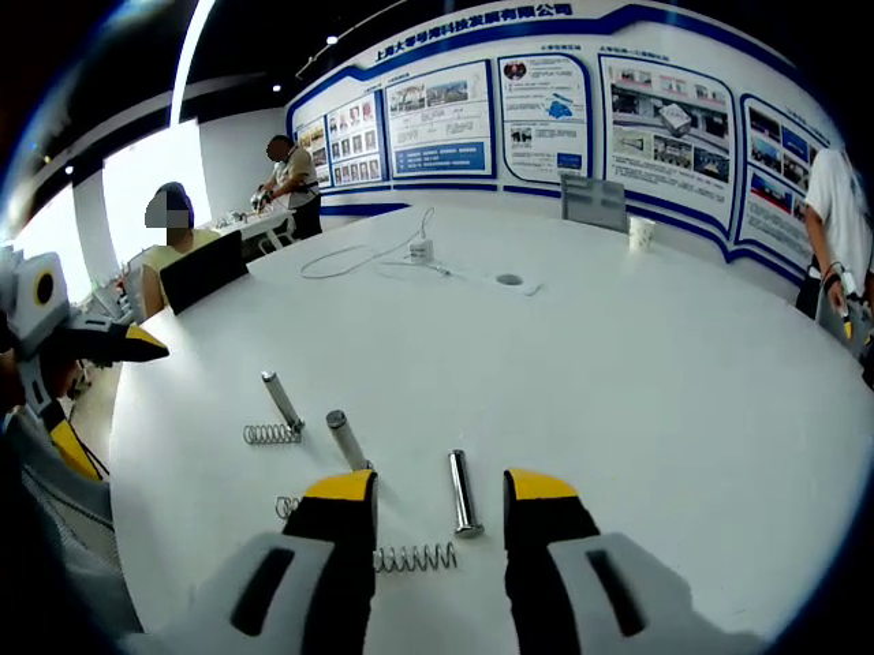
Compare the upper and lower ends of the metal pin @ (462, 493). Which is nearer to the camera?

Lower

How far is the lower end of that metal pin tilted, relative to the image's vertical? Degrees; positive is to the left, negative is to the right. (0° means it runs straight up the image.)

-9

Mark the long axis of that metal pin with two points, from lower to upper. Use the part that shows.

(469, 537) and (455, 449)

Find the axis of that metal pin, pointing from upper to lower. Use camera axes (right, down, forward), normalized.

x=0.07, y=0.46, z=-0.89

